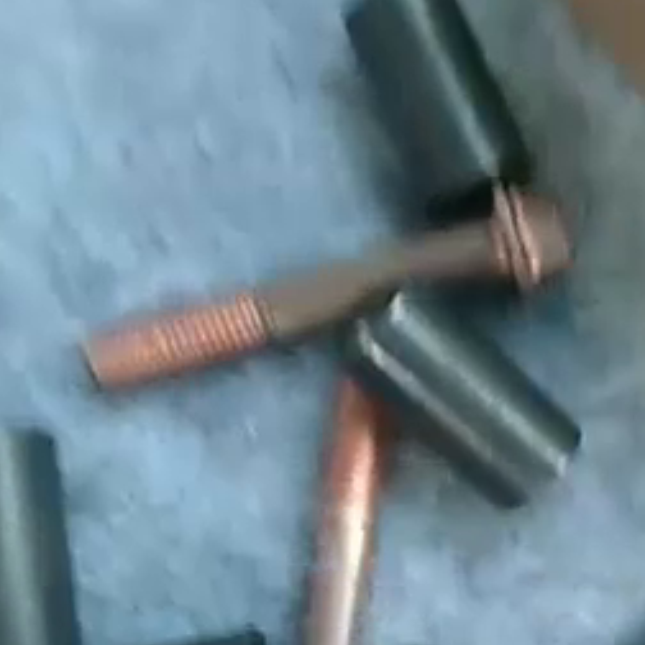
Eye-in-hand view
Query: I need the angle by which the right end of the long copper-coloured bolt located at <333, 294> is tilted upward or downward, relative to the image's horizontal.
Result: up by 18 degrees
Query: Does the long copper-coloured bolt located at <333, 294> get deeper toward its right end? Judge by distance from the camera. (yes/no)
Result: no
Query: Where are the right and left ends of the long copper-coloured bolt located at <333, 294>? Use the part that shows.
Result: <562, 220> and <92, 371>
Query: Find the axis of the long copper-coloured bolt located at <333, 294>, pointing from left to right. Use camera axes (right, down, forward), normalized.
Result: [0.94, -0.31, -0.16]
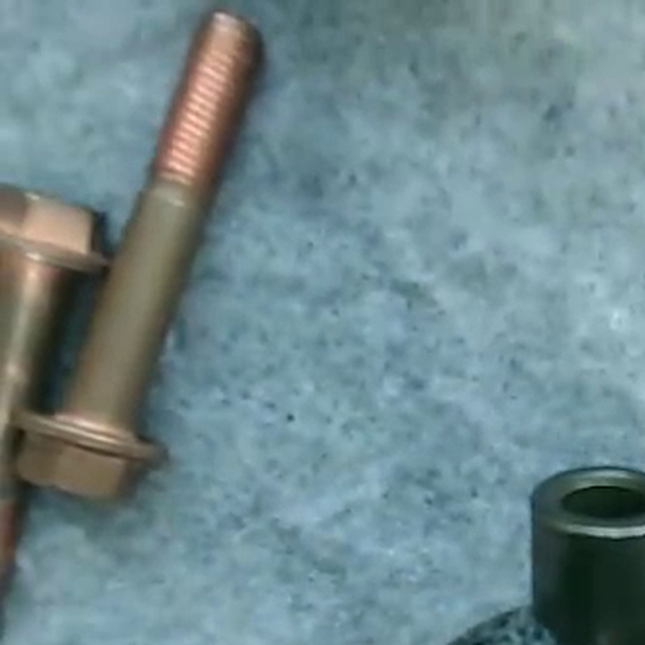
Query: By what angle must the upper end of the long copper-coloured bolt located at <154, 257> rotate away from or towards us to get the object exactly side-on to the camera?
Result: turn it towards us by 10 degrees
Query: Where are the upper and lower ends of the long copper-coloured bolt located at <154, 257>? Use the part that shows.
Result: <238, 17> and <74, 494>
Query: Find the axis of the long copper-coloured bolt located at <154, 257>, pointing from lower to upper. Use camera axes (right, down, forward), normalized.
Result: [0.31, -0.94, 0.16]
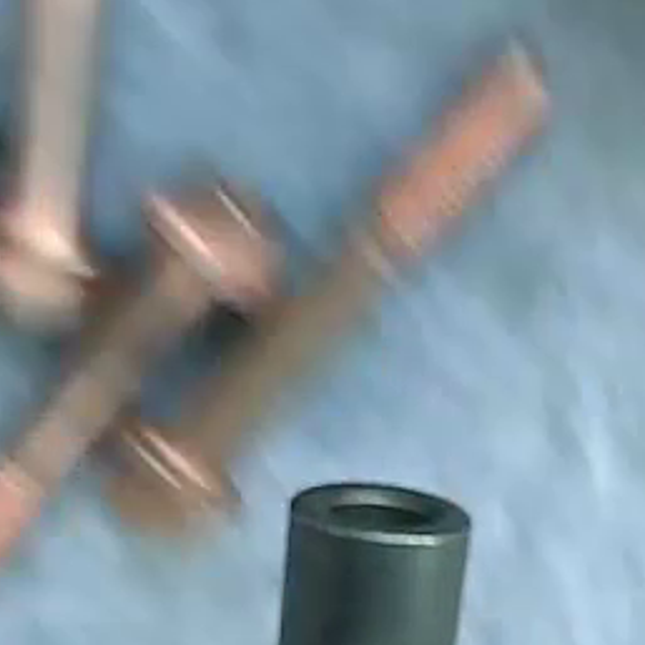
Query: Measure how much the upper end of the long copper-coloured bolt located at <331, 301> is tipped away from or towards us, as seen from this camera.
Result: 0 degrees
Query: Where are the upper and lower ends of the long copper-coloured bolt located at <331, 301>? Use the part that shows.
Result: <541, 68> and <132, 520>
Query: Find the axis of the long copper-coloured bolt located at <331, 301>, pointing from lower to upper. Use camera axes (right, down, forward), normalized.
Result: [0.68, -0.73, -0.02]
